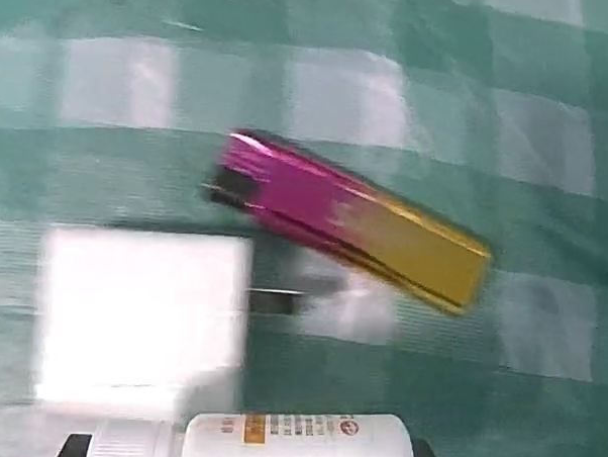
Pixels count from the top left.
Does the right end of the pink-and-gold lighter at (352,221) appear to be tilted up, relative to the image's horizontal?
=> No
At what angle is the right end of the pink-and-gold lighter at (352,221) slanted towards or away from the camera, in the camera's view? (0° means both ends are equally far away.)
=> 3 degrees away
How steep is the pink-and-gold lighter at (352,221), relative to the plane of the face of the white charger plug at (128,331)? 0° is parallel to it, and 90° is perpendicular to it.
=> 0 degrees
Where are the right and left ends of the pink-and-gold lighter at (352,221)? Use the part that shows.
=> (483,288) and (218,158)
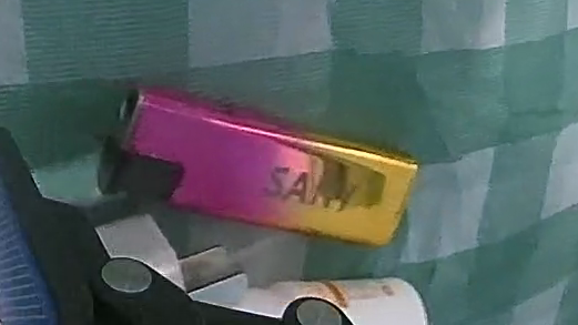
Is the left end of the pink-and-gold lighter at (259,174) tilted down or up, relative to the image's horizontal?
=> Up
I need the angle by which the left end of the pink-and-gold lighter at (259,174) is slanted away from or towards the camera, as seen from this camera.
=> 35 degrees towards
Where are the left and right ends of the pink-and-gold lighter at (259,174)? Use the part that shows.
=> (108,133) and (406,211)
